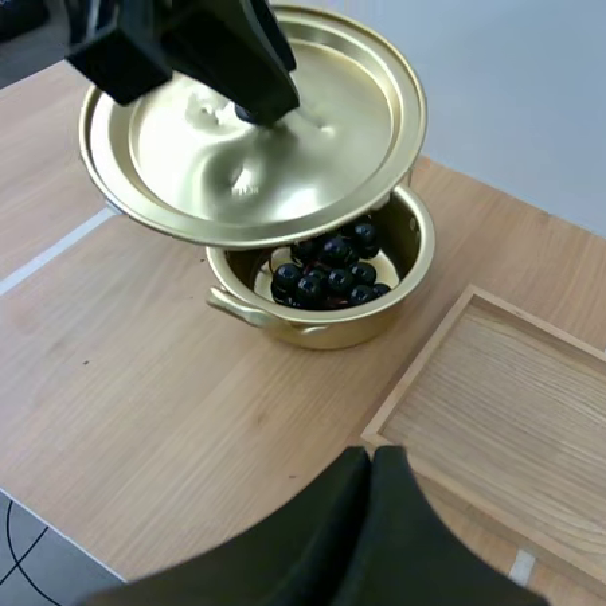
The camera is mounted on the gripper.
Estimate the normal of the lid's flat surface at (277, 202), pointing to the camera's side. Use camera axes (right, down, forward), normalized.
x=-0.13, y=-0.44, z=-0.89
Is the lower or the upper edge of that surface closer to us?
the lower edge
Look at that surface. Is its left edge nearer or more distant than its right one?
more distant
